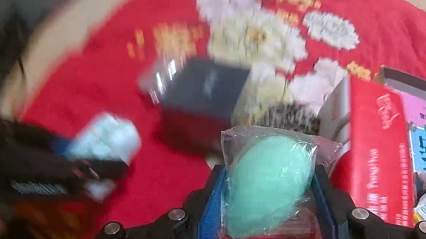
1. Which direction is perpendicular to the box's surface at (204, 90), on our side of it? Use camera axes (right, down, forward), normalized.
[-0.10, -0.57, -0.81]
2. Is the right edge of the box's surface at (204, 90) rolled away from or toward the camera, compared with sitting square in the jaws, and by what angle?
away from the camera by 6°
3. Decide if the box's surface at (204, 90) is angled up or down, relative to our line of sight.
up
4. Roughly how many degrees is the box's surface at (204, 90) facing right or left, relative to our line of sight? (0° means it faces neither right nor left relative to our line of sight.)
left by 9°
